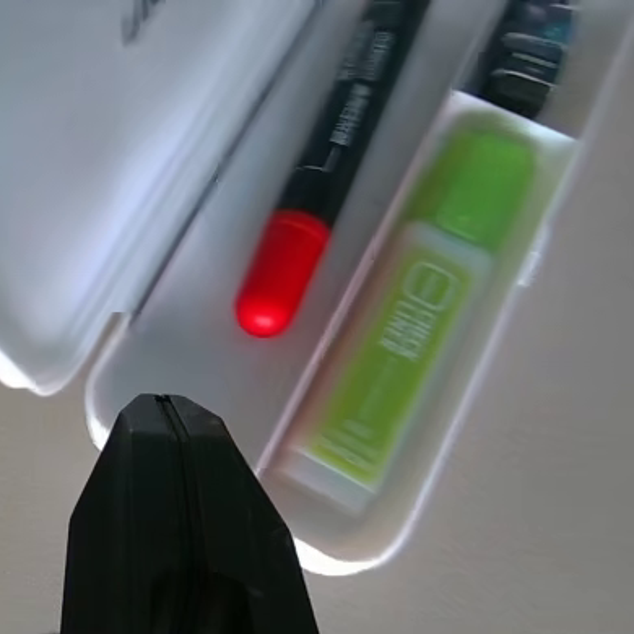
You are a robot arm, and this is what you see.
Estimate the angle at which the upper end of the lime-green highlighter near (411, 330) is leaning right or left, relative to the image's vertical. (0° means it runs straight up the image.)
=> Right by 25°
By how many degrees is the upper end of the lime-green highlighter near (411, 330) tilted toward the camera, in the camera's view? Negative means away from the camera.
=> -28
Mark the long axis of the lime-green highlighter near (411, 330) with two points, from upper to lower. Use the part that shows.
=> (503, 131) and (330, 503)
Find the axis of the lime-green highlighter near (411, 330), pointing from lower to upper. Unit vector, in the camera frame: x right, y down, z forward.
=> x=0.39, y=-0.83, z=0.41
